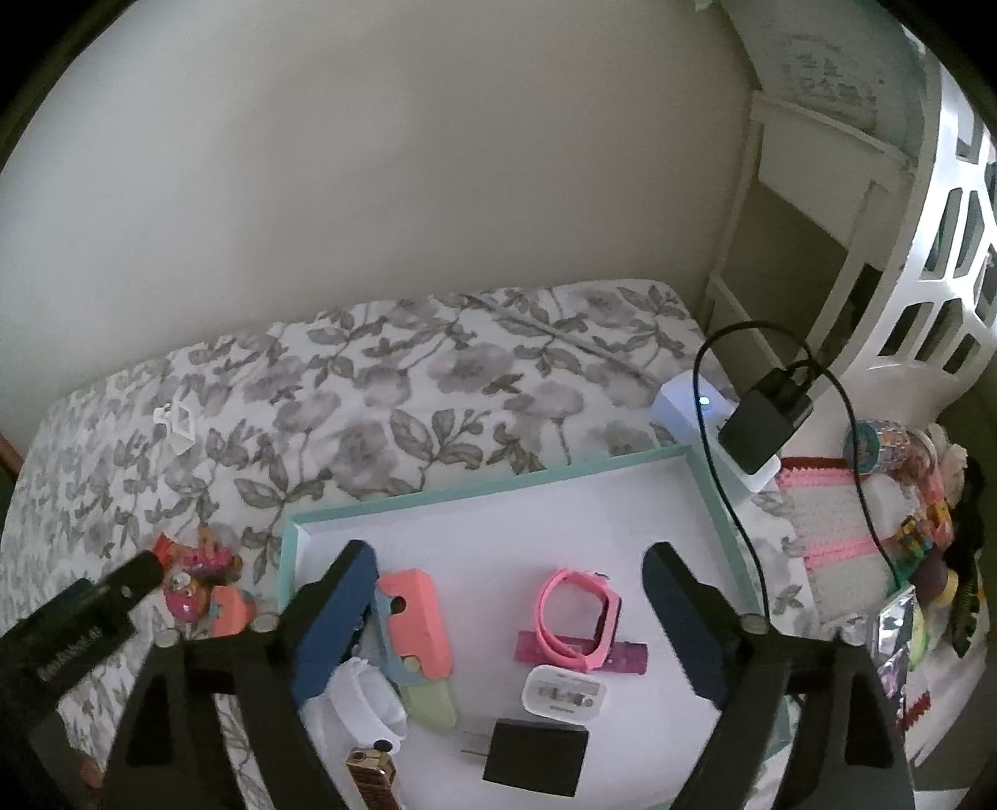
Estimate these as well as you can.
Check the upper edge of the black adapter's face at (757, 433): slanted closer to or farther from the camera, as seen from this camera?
closer
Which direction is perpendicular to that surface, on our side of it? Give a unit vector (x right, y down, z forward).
[-0.85, 0.45, -0.29]
